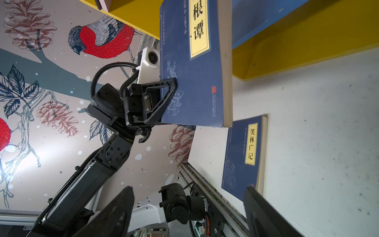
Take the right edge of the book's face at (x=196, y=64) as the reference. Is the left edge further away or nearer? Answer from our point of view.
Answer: Further away
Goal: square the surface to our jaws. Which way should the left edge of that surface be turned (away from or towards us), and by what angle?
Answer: Turn it 51° towards us
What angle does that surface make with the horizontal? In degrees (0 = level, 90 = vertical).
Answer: 27°
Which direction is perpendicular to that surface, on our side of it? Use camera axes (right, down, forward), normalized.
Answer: (-0.77, 0.06, -0.63)
